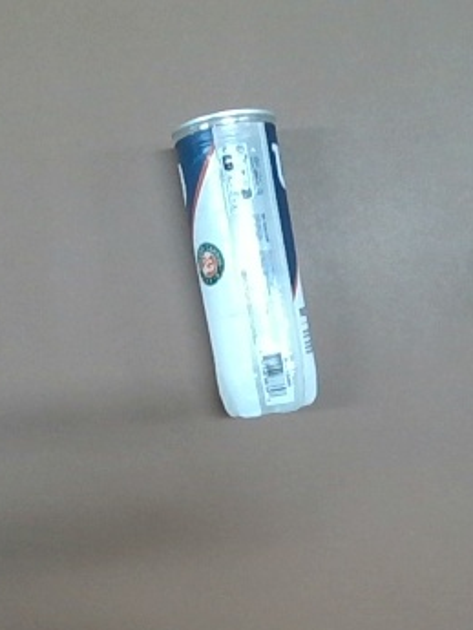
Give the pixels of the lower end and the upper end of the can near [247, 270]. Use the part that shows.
[273, 414] and [218, 113]
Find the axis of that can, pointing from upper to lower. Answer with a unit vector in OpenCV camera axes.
[0.19, 0.98, 0.00]
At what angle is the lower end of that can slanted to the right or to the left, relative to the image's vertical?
right by 10 deg
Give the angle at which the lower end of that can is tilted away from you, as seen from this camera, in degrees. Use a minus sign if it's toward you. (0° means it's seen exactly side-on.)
-3
